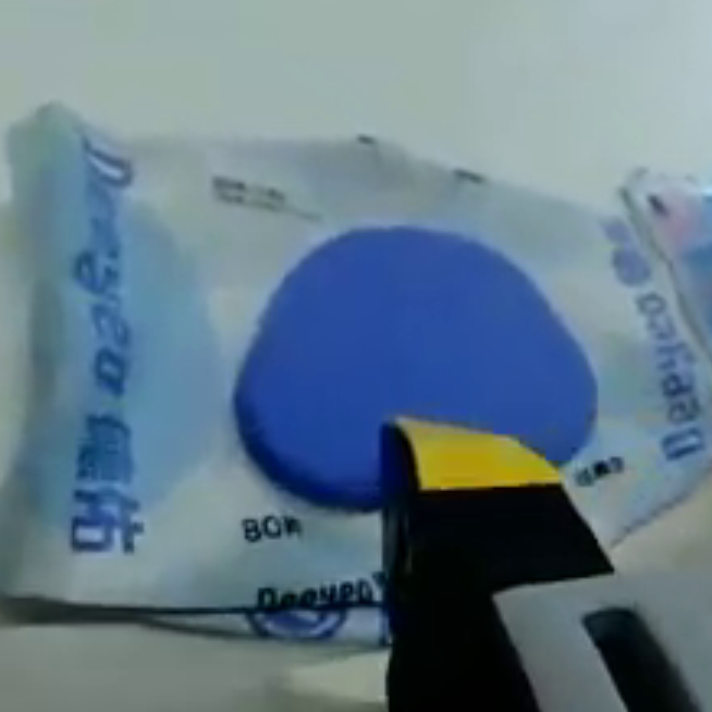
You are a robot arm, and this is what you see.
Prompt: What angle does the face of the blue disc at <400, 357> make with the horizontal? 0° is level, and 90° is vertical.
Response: 3 deg

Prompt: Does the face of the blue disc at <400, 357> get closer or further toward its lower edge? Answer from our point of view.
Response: Closer

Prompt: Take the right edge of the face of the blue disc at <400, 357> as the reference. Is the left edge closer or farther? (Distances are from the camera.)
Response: Closer

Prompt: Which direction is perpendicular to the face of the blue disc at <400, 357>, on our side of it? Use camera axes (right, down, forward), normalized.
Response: x=0.50, y=-0.33, z=-0.80

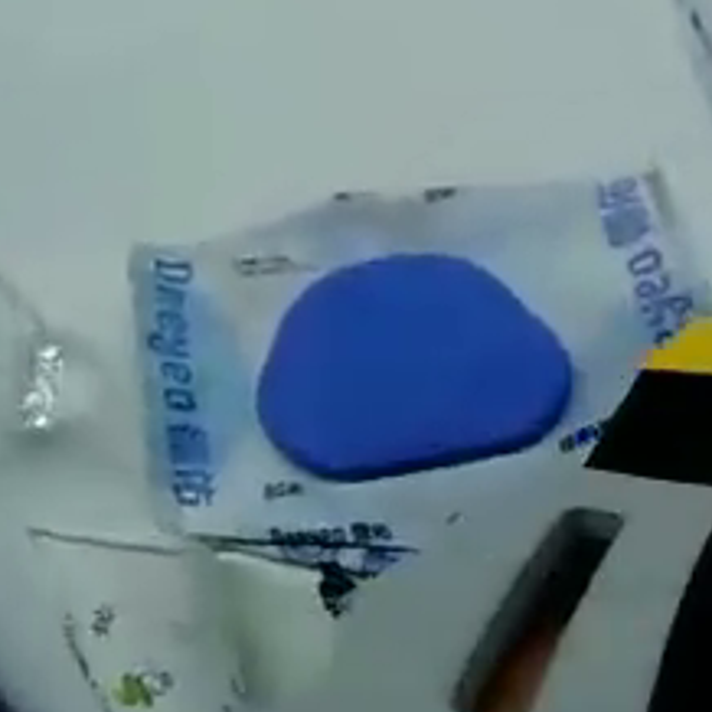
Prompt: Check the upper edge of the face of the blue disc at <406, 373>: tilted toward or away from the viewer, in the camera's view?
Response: Away

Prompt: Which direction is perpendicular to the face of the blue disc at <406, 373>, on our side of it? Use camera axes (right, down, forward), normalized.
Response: x=-0.35, y=-0.29, z=-0.89

